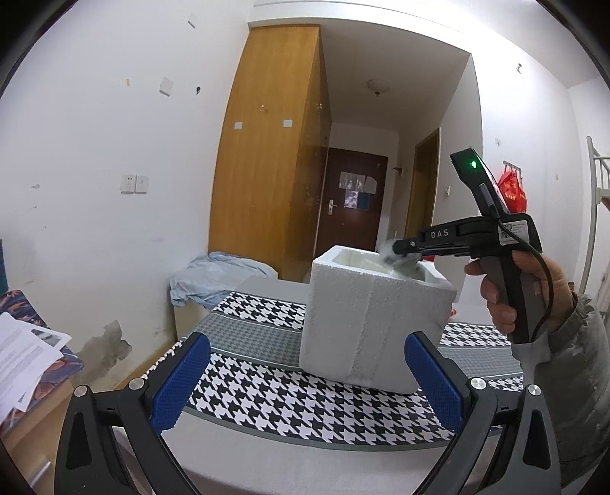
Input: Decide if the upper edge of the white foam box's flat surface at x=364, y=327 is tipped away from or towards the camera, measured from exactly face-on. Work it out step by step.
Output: Normal (right, down, forward): [-0.30, 0.13, -0.95]
Result: Towards the camera
